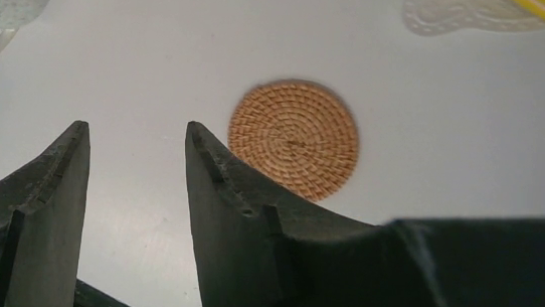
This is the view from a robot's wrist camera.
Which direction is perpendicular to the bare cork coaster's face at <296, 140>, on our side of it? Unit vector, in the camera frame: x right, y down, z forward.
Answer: x=-0.10, y=0.12, z=-0.99
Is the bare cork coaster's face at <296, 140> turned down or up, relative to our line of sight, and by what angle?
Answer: Down by 5°.
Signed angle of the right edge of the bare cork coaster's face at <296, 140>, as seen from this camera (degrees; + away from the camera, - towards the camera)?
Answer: -3
